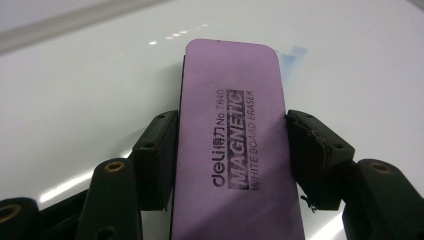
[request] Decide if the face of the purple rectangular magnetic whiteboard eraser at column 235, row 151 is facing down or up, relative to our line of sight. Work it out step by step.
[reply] Normal (right, down, forward): x=0.12, y=-0.42, z=-0.90
Result: up
